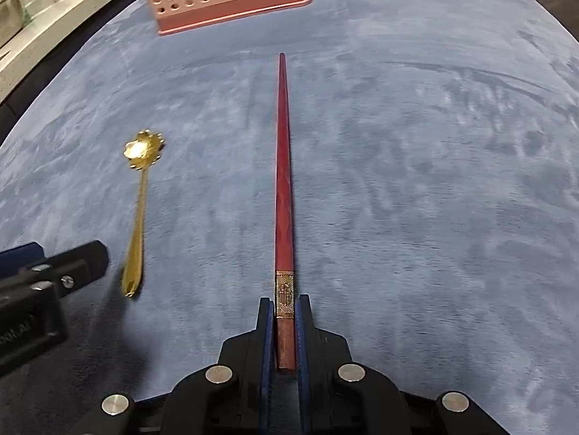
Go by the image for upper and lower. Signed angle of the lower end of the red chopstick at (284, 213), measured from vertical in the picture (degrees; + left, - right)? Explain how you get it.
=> Ends: lower (286, 373); upper (282, 53)
Result: -1
